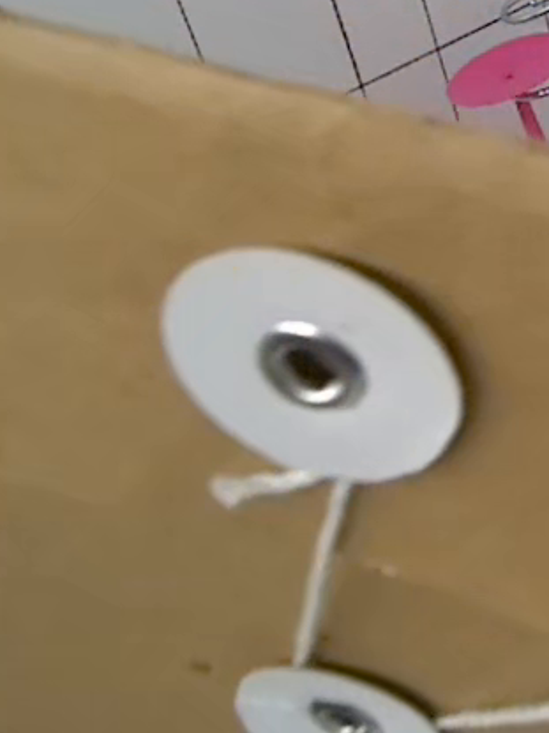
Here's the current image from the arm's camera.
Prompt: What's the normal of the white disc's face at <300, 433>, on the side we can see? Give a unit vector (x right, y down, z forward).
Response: (-0.47, 0.66, -0.58)

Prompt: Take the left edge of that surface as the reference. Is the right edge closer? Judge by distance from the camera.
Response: yes

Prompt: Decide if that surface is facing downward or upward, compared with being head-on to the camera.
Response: down

